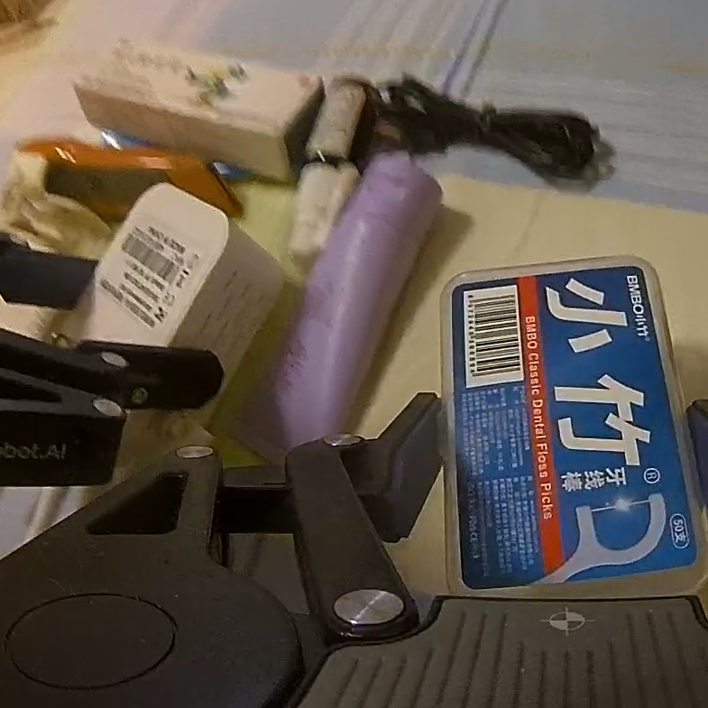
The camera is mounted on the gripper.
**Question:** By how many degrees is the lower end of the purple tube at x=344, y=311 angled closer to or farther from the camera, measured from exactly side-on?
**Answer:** closer by 6 degrees

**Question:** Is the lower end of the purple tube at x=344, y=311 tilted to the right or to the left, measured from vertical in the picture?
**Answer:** left

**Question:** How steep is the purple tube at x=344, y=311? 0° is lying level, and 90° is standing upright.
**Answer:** 12 degrees

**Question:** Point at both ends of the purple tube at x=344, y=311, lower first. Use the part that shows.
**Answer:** x=282, y=465 and x=412, y=158

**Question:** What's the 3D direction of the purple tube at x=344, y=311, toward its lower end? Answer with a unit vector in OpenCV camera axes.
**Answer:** (-0.39, 0.92, -0.05)

